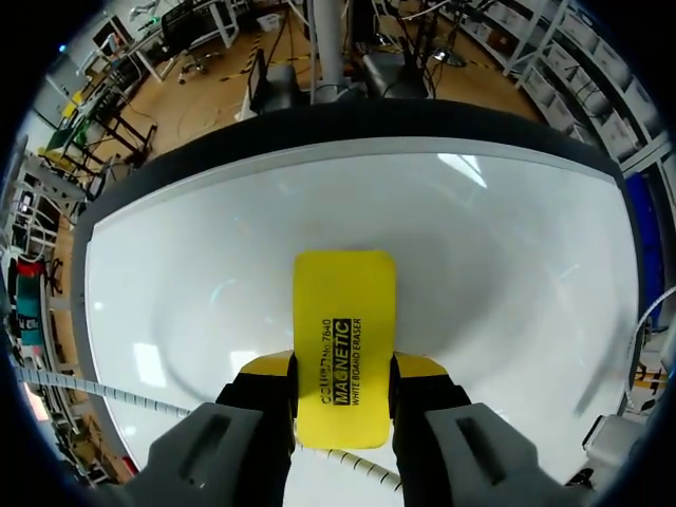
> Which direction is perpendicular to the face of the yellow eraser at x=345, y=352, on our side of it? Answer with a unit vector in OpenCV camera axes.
[-0.03, -0.19, -0.98]
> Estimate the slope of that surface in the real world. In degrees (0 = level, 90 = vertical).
2°
